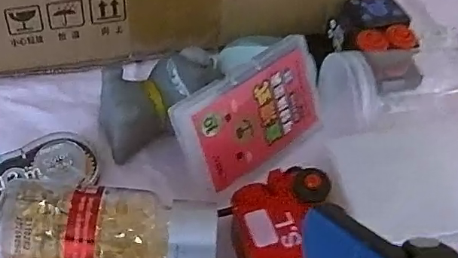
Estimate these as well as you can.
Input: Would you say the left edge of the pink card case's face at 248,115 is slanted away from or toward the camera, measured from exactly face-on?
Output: toward
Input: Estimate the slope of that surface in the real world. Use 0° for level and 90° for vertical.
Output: 59 degrees
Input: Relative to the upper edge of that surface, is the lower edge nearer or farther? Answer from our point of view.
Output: farther
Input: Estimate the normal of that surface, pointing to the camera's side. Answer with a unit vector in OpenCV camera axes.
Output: [0.63, 0.18, -0.76]
